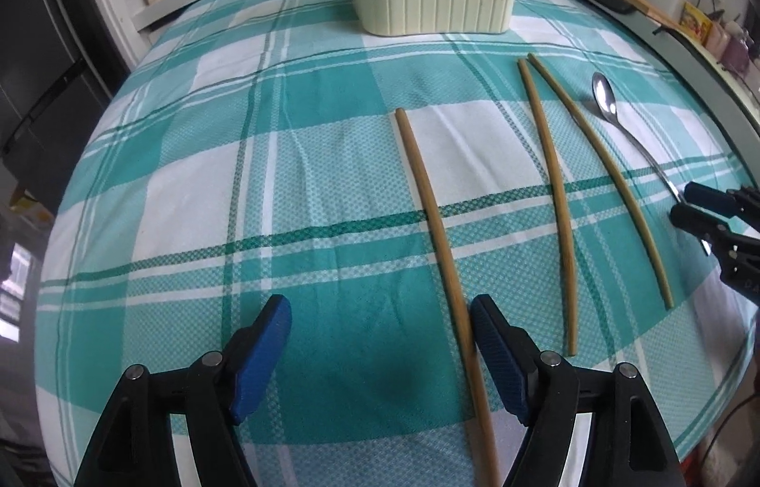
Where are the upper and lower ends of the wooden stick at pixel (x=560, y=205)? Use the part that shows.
(x=519, y=59) and (x=570, y=356)
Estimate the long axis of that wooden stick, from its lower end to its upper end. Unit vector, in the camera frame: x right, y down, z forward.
(0.17, -0.90, 0.41)
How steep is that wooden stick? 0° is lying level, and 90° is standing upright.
0 degrees
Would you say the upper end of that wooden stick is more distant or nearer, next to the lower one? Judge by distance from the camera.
more distant
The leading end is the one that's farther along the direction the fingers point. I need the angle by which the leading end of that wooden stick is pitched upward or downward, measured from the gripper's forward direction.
up by 46 degrees
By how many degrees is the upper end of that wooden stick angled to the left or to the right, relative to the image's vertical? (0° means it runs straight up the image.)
left by 10 degrees
